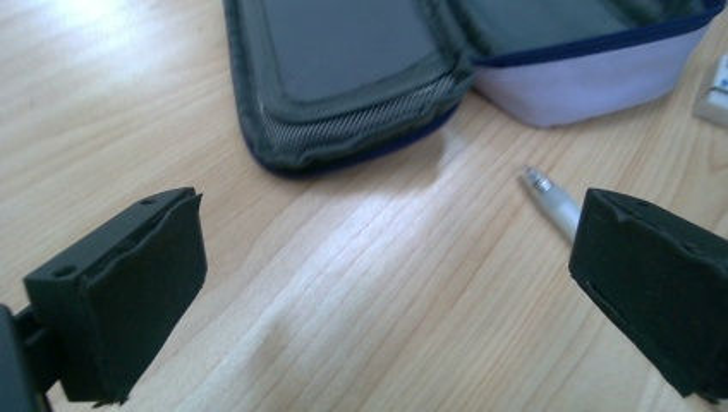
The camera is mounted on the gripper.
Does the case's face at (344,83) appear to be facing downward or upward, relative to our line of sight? Upward.
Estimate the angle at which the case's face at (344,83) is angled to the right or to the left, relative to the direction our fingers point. 15 degrees to the left.
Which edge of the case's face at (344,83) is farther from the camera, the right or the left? The left edge.
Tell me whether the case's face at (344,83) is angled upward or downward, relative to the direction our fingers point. Upward.
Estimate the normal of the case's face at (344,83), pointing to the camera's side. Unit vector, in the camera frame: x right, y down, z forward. (-0.20, -0.41, -0.89)
